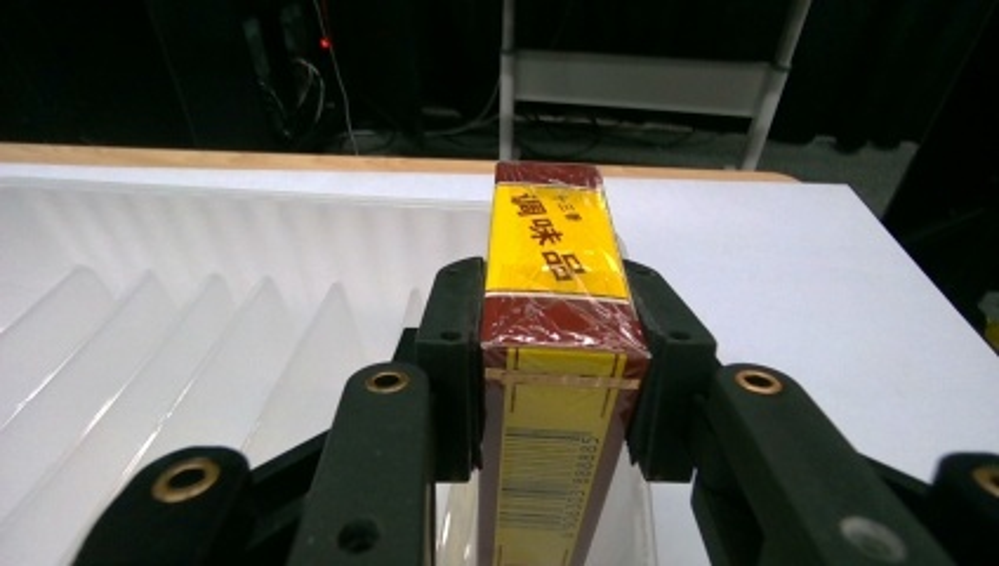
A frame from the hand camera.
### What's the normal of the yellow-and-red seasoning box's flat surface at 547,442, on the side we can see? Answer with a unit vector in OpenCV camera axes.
(-0.04, 0.57, -0.82)

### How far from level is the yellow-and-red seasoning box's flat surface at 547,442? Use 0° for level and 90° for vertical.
84 deg

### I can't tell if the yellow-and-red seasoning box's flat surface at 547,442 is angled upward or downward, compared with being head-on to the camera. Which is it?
Downward

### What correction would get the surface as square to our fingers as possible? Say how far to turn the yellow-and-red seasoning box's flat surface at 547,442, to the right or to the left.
Turn it to the right by 2 deg

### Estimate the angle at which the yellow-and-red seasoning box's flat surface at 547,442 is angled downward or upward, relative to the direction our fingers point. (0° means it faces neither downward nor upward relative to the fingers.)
Downward by 17 deg

